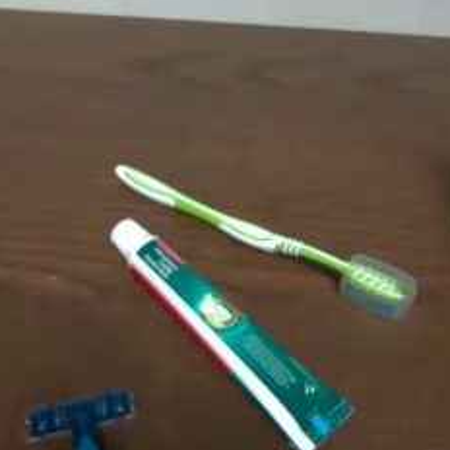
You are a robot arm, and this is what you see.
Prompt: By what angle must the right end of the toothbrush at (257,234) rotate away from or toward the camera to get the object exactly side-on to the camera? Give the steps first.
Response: Ends: right (407,295); left (112,175)
Axis, left to right (right, down, forward): (0.85, 0.35, -0.39)
Result: turn it away from the camera by 21 deg

